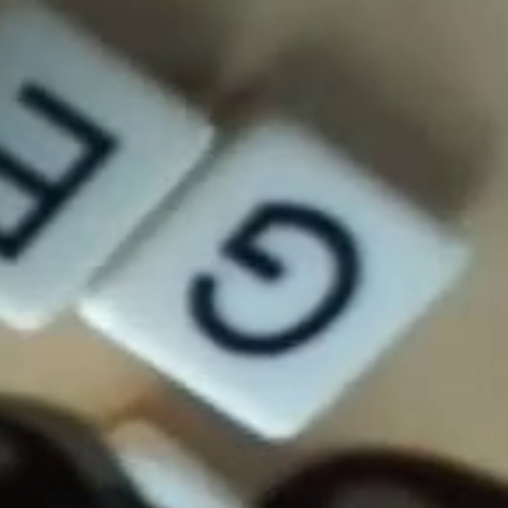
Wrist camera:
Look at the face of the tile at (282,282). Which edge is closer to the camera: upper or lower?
The upper edge
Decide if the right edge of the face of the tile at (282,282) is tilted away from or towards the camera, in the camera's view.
Away from the camera
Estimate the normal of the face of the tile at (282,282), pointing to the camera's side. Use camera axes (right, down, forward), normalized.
[0.31, 0.48, -0.82]
